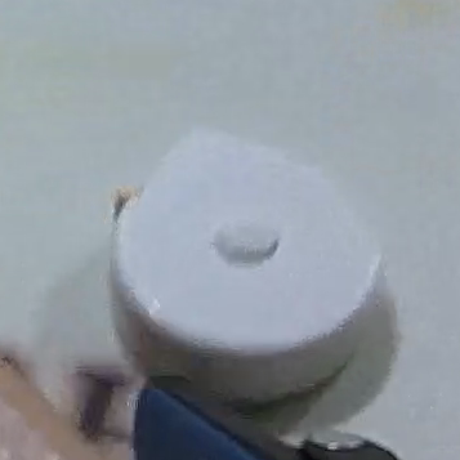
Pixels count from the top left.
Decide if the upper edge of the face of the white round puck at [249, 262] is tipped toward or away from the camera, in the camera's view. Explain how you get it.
Normal (right, down, forward): (0.07, -0.70, -0.71)
Result: Away.
